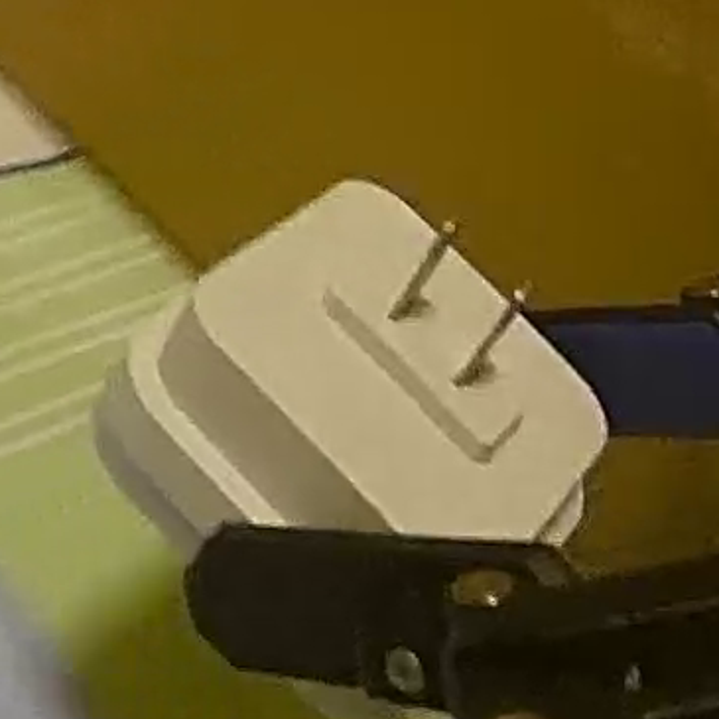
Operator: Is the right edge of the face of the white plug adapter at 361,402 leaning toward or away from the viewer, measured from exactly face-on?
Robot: Away
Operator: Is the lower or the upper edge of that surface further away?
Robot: Upper
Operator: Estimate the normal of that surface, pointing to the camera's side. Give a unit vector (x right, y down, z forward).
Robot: [0.44, -0.62, -0.65]
